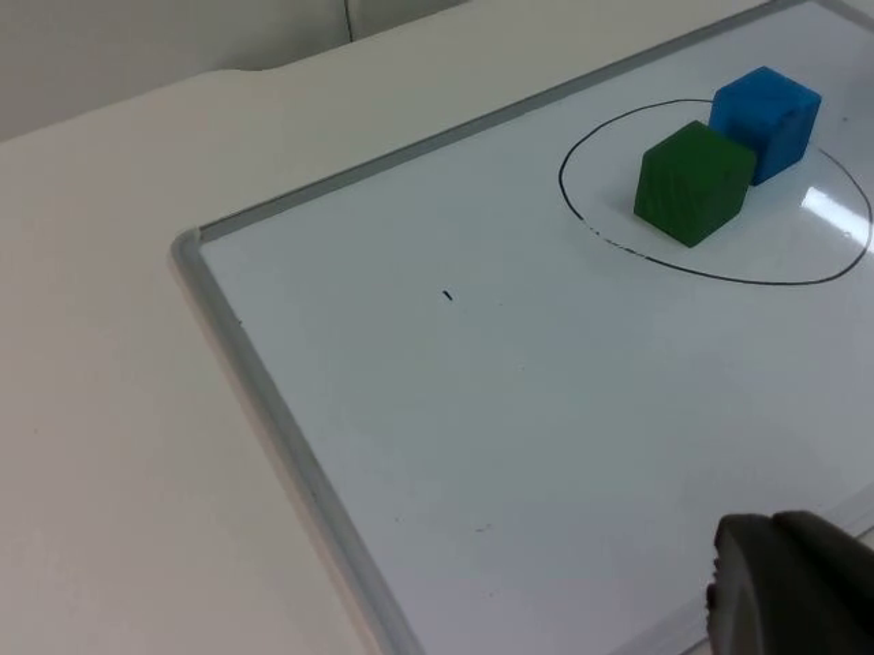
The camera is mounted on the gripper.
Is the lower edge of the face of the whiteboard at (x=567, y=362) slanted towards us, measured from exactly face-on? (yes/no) yes
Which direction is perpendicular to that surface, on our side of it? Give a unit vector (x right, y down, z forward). [-0.07, -0.67, -0.74]
